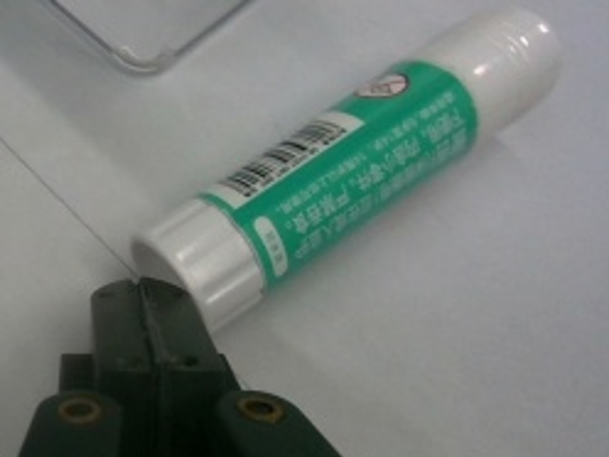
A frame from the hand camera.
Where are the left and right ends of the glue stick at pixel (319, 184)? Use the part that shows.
(158, 298) and (546, 24)
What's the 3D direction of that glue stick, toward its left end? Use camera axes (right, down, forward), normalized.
x=-0.71, y=0.53, z=-0.46
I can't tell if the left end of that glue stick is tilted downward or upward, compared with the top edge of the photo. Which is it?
Down
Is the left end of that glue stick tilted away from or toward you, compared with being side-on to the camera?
Toward
